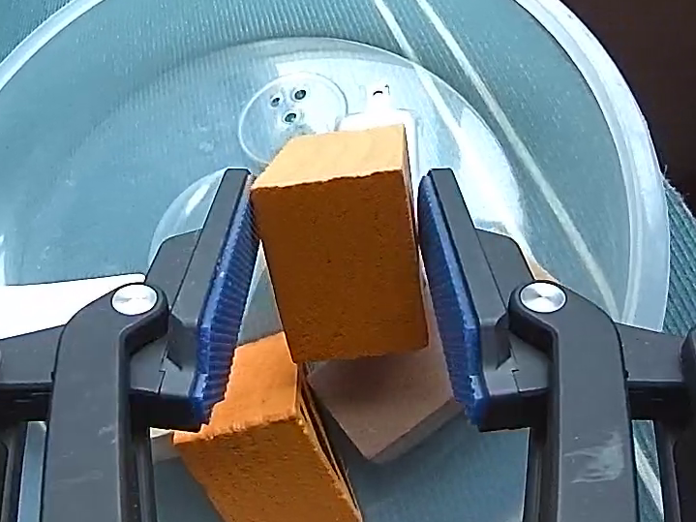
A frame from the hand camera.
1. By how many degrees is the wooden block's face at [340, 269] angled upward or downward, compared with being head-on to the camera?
down by 25°
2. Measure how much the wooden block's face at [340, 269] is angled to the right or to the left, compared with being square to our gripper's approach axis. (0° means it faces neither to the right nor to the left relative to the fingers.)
left by 3°
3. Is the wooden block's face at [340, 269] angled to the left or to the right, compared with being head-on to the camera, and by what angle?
left by 4°
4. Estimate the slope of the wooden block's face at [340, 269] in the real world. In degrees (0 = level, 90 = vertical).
46°
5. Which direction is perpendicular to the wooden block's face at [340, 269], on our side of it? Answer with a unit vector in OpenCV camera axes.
x=-0.05, y=0.41, z=-0.91
